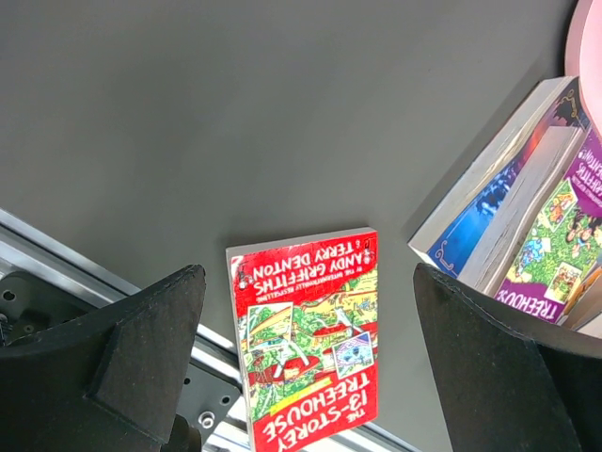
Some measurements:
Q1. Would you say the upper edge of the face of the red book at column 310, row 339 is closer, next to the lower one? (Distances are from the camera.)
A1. yes

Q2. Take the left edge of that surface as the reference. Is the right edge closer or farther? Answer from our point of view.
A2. farther

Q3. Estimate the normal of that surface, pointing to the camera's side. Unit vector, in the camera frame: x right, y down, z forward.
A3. (0.37, 0.22, -0.90)

